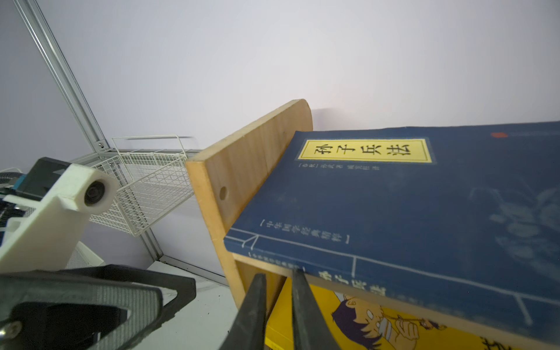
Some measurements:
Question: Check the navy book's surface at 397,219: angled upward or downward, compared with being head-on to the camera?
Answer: up

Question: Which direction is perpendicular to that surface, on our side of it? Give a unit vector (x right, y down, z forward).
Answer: [-0.18, -0.79, -0.58]

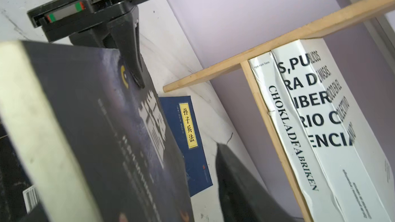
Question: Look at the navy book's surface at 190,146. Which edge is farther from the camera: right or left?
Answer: right

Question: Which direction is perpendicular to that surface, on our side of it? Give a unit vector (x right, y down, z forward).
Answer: [0.76, -0.23, -0.61]

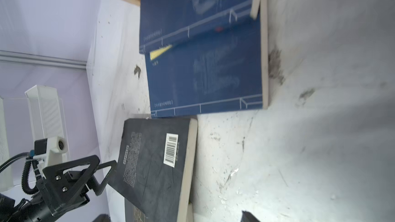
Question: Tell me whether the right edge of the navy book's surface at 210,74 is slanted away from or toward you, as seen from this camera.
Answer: toward

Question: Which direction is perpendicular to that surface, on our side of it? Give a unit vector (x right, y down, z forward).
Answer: [-0.70, 0.06, -0.71]

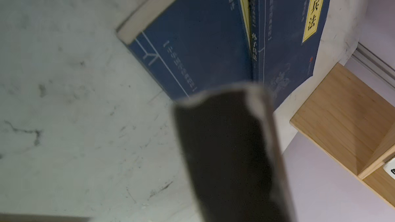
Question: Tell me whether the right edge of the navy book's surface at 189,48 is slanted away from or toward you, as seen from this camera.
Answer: away

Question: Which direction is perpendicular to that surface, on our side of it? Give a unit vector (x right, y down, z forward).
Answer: [0.66, 0.53, -0.54]

